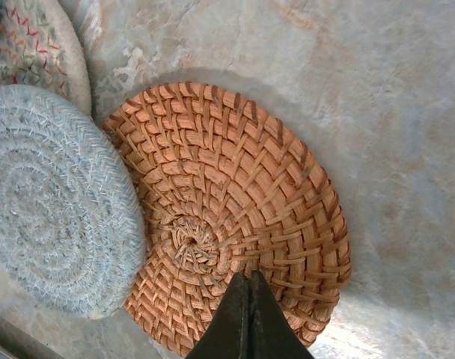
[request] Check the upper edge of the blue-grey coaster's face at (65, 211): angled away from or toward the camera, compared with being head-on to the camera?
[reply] Toward
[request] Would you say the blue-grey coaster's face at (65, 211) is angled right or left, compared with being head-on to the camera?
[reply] Left
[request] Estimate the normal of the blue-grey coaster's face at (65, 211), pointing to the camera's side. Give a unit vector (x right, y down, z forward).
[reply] [-0.46, 0.25, -0.85]
